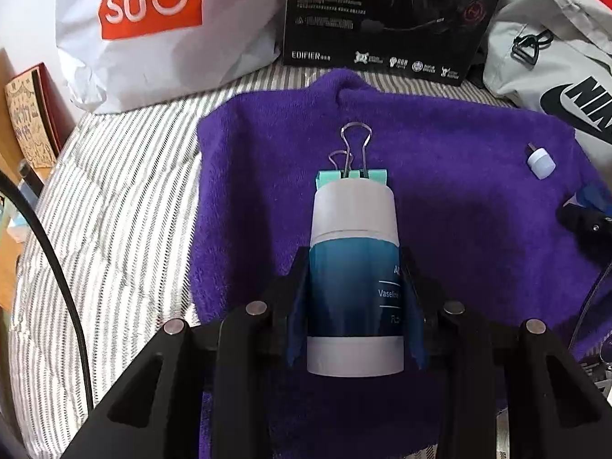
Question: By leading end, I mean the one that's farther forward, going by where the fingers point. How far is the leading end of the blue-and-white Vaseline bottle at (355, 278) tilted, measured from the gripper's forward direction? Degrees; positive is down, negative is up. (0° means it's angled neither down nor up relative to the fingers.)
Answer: -44

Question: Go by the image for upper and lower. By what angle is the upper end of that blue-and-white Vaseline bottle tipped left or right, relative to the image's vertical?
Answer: 1° left

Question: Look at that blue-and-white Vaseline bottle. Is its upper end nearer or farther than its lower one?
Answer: Farther

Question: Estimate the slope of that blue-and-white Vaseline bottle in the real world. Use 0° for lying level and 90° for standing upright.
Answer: 6°

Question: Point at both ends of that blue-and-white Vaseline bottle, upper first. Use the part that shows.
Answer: (353, 177) and (358, 377)

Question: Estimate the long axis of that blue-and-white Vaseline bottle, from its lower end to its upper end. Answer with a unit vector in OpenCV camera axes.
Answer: [0.06, -0.93, 0.35]

